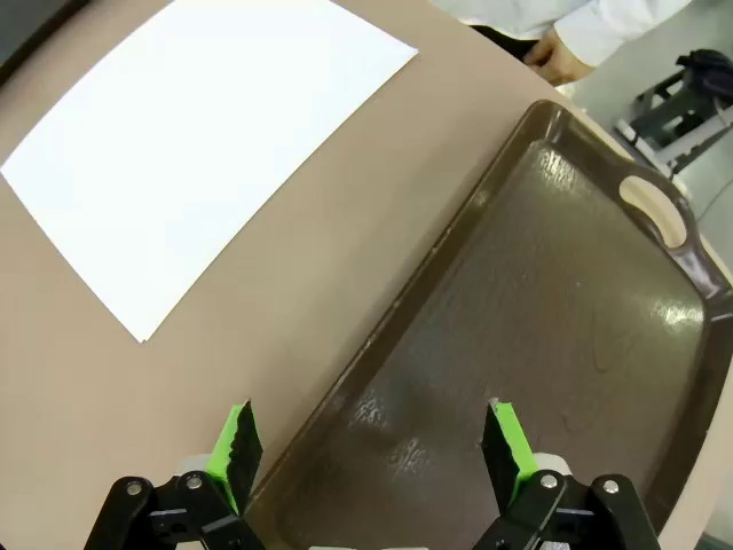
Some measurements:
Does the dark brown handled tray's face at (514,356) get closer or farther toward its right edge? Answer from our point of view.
Farther
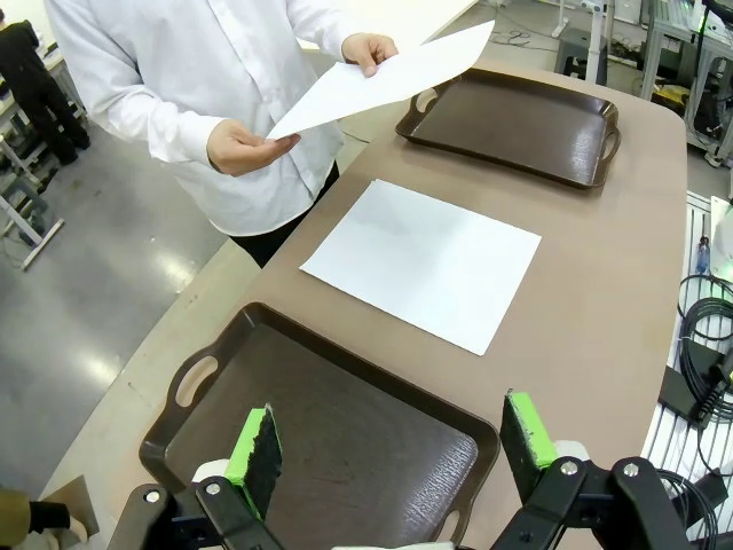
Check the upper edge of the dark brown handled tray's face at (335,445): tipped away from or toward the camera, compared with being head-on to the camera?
Away
